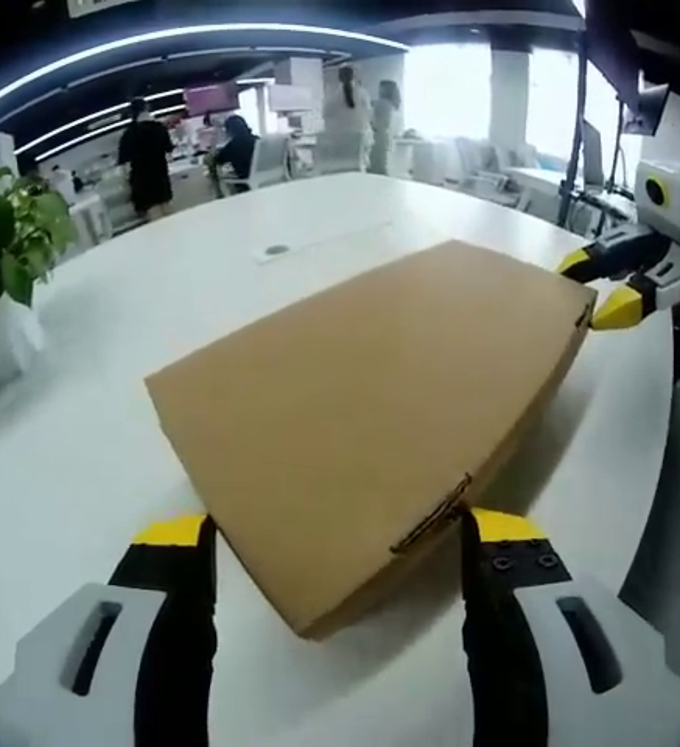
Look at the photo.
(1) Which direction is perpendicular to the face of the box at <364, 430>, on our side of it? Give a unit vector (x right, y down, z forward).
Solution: [-0.09, -0.74, -0.66]
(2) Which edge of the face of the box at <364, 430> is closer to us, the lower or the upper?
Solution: The lower edge.
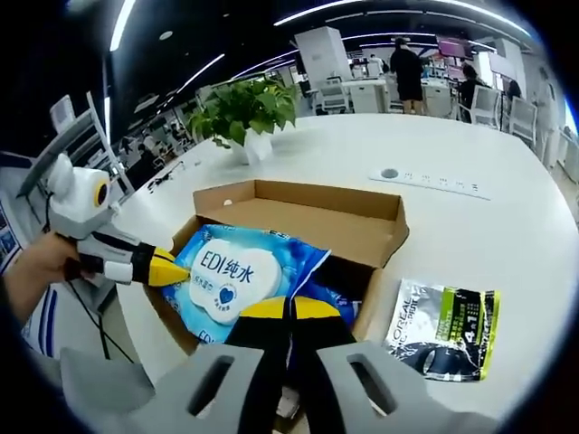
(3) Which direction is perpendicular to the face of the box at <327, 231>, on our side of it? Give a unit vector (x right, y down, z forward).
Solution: [-0.01, -0.95, -0.30]
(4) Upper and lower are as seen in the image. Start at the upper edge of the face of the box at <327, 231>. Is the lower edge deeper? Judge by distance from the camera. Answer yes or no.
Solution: No.
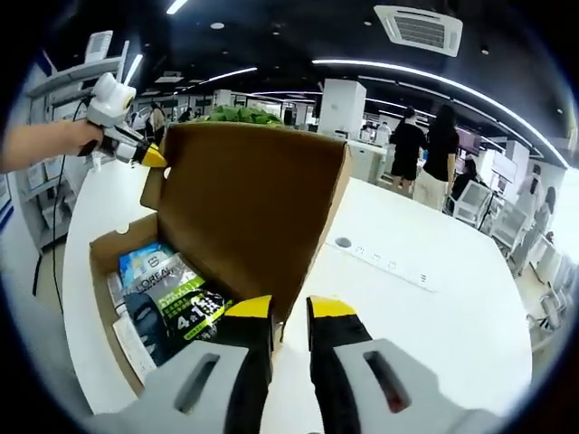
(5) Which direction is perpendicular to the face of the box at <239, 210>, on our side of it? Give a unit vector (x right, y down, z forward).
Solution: [-0.48, -0.02, -0.88]
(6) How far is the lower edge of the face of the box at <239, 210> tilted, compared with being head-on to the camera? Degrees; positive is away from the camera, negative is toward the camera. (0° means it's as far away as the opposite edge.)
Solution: -4
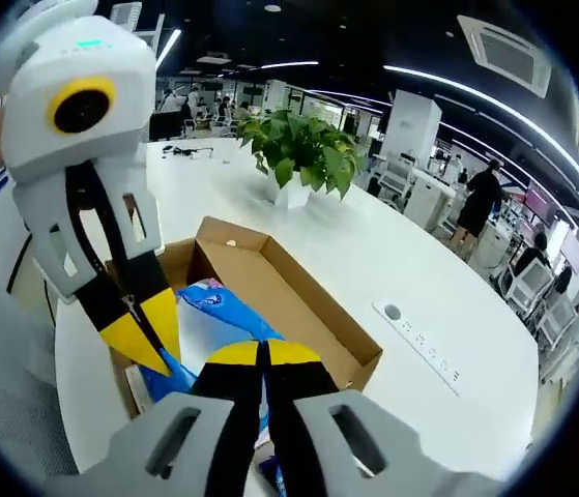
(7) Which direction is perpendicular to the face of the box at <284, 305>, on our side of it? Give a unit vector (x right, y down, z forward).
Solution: [0.55, -0.80, -0.25]
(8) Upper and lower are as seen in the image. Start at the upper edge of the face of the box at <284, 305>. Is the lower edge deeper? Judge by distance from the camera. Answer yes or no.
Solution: No.
